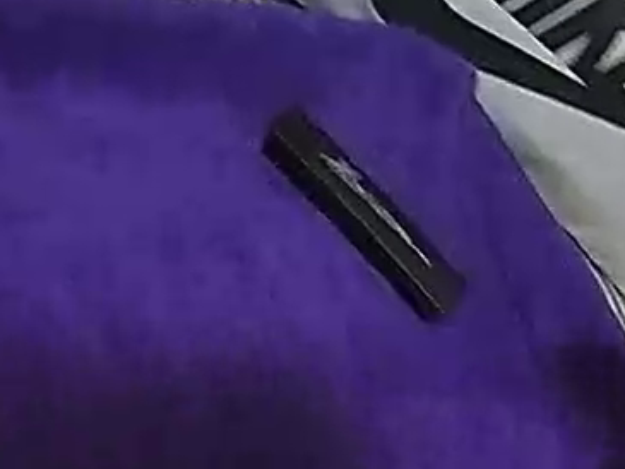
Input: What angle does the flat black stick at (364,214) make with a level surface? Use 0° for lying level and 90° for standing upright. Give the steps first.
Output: Ends: upper (272,122); lower (452,311)
Axis, lower to upper (right, down, forward): x=-0.69, y=-0.70, z=0.17
Up: x=0.49, y=-0.64, z=-0.59
Result: 0°
